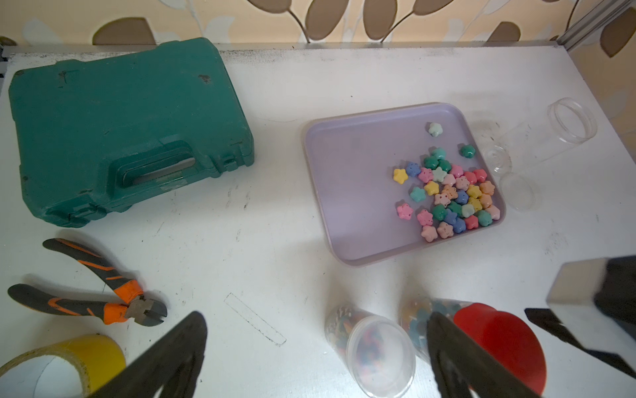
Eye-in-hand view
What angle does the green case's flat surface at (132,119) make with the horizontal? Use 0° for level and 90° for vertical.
0°

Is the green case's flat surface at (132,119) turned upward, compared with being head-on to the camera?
yes

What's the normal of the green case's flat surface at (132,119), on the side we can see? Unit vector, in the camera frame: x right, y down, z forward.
[0.15, -0.30, -0.94]

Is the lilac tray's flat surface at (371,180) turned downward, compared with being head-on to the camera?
no

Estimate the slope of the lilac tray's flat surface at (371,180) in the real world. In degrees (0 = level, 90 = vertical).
0°

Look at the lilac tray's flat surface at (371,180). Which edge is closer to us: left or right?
left

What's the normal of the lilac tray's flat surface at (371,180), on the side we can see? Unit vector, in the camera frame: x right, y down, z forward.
[0.15, -0.31, -0.94]

